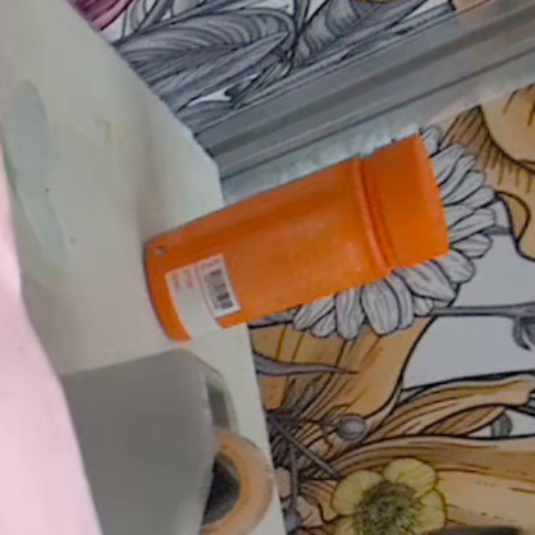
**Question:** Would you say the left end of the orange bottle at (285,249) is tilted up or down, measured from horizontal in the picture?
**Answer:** down

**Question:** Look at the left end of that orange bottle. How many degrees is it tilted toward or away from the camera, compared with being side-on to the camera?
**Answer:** 8° away from the camera

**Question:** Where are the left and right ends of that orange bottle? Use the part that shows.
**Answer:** (151,299) and (439,192)

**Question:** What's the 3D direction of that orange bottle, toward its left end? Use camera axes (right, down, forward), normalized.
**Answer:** (-0.94, 0.30, 0.16)

